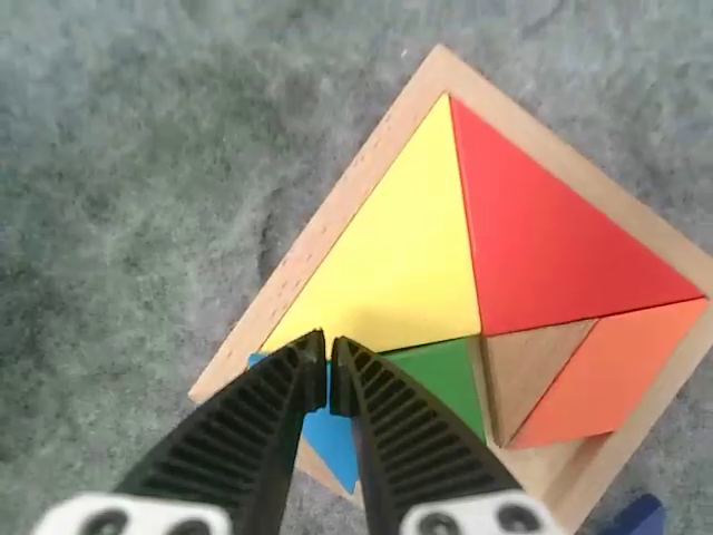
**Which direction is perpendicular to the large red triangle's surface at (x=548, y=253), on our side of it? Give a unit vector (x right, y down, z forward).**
x=0.09, y=0.10, z=-0.99

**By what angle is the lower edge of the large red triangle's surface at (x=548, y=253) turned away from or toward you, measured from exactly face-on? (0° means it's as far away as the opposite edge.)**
5° away from me

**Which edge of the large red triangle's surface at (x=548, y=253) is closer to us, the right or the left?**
The left edge

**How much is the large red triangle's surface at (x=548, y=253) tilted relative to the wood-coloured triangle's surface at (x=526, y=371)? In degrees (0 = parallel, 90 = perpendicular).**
1°

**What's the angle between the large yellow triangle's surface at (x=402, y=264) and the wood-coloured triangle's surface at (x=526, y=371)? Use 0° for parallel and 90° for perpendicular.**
1°

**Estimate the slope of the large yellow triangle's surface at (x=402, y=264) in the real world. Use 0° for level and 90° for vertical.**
1°

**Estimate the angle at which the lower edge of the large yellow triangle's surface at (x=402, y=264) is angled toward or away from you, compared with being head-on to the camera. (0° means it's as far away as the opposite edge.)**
5° away from me

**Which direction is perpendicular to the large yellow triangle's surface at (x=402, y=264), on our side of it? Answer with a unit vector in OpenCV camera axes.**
x=0.06, y=0.09, z=-0.99

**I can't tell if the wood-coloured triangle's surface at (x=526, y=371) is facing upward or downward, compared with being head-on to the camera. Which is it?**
Downward

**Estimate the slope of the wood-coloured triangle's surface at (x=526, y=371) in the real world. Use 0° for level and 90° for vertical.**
0°

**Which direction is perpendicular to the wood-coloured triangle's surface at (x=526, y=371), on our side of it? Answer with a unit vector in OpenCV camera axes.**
x=0.07, y=0.11, z=-0.99

